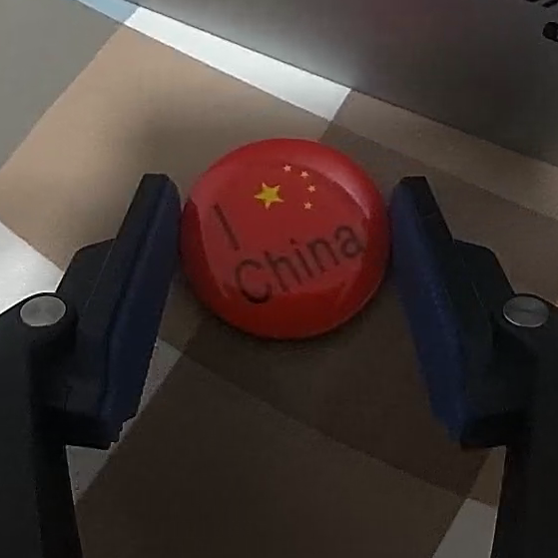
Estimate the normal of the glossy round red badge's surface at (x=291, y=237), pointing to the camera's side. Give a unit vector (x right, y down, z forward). (-0.05, -0.22, -0.97)
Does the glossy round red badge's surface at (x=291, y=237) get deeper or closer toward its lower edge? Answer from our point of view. closer
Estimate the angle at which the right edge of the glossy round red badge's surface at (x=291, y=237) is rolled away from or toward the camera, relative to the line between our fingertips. 2° toward the camera
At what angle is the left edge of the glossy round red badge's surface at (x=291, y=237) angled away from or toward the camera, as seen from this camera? 2° away from the camera
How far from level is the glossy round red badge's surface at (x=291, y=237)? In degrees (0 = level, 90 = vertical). 2°
